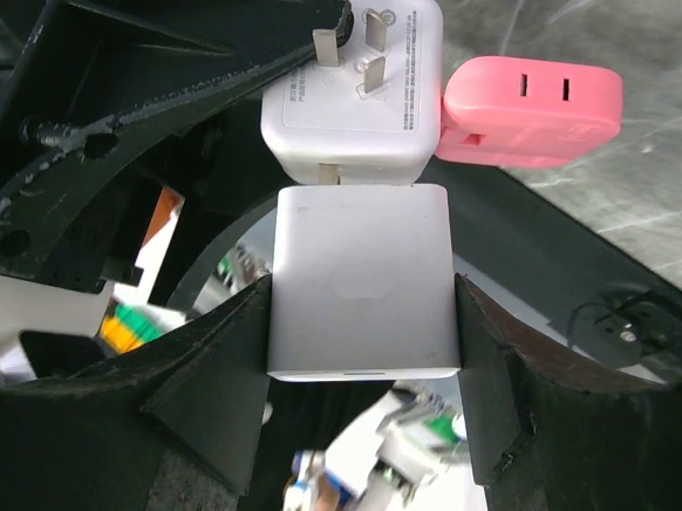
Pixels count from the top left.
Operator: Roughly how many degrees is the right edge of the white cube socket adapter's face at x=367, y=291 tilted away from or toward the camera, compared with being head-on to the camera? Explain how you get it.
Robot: Normal (right, down, forward): x=-0.07, y=-0.29, z=-0.96
Result: 1° toward
